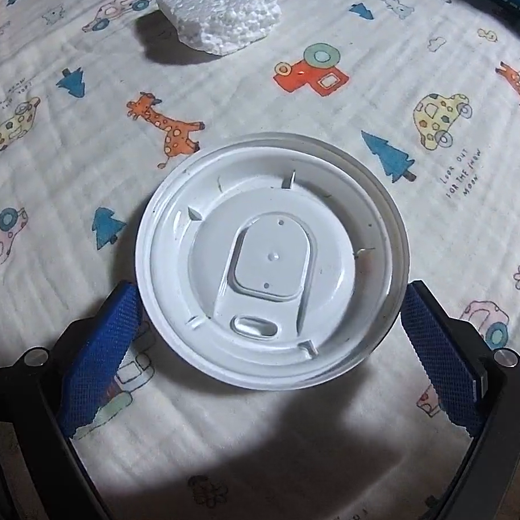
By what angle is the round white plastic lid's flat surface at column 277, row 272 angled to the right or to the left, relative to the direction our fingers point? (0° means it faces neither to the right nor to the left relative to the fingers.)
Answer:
1° to the left.
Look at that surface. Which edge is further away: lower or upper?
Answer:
The upper edge.
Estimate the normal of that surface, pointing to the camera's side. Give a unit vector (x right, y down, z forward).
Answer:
x=-0.03, y=-0.26, z=-0.97
